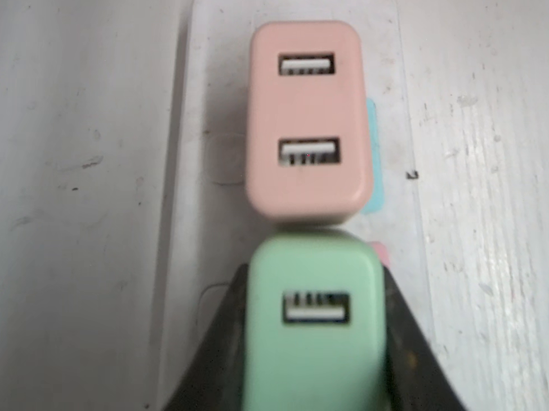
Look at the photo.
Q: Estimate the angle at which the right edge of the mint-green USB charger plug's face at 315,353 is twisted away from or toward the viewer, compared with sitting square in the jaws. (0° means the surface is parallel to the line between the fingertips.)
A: 0°
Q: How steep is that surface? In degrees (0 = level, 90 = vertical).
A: 4°
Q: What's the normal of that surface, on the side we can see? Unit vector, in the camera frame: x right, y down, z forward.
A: [-0.09, 0.03, -1.00]
